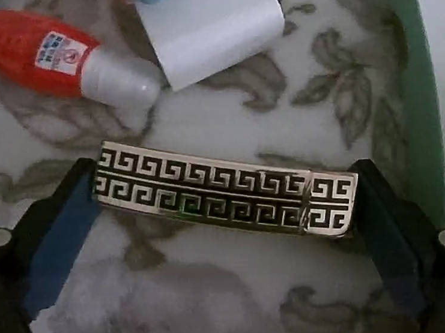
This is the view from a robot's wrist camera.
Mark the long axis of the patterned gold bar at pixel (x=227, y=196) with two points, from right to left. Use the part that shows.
(x=362, y=209) and (x=94, y=170)
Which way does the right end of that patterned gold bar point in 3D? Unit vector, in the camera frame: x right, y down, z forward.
[0.99, 0.15, -0.08]
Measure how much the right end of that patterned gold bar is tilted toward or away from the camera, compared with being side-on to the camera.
3° toward the camera
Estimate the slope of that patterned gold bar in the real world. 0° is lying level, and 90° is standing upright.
1°
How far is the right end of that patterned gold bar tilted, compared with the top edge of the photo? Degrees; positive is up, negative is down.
-8
